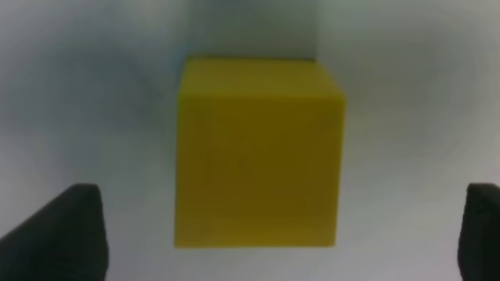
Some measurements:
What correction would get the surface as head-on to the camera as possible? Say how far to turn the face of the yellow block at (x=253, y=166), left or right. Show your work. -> Normal (right, down, forward): [0.05, 0.31, -0.95]
Result: turn it 4 degrees left
